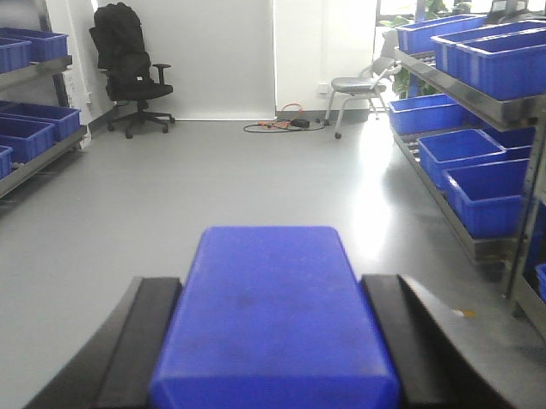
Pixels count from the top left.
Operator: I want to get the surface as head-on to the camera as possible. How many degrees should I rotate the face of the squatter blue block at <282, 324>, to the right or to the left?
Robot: 0°
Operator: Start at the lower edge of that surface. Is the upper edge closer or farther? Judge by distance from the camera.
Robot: farther
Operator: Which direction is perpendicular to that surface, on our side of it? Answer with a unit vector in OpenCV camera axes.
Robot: x=-0.01, y=-0.90, z=-0.43
